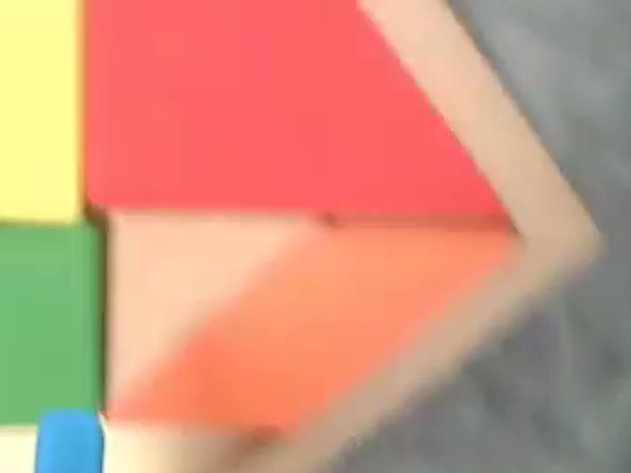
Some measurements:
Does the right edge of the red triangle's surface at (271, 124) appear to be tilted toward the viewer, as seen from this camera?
no
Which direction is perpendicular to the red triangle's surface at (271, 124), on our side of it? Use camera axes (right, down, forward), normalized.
x=0.25, y=0.18, z=-0.95
